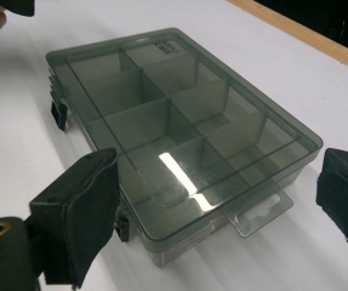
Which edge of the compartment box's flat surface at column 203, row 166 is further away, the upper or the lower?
upper
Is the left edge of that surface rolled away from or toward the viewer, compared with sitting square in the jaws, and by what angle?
7 degrees toward
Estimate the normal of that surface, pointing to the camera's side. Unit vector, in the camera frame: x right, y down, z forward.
x=0.07, y=-0.70, z=-0.71
